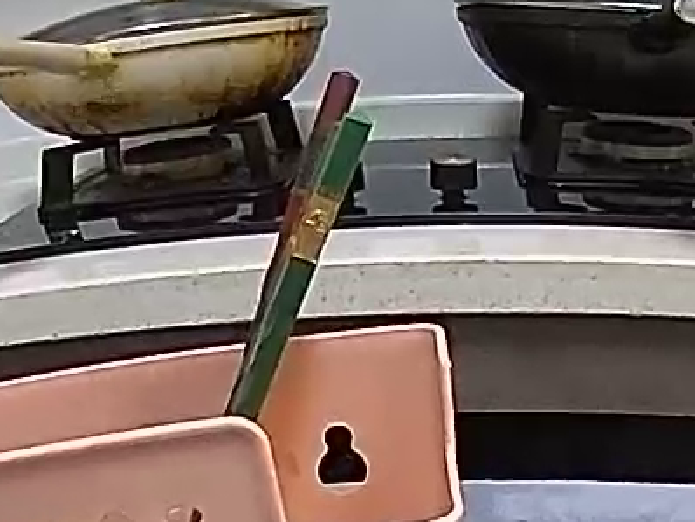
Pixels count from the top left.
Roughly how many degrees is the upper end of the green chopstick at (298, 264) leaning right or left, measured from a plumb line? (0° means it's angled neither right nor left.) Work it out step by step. Ends: upper (359, 112); lower (240, 418)
Axis, lower to upper (right, down, forward): x=0.36, y=-0.90, z=-0.24
Up: x=-0.10, y=-0.97, z=-0.24
Result: 26 degrees right.
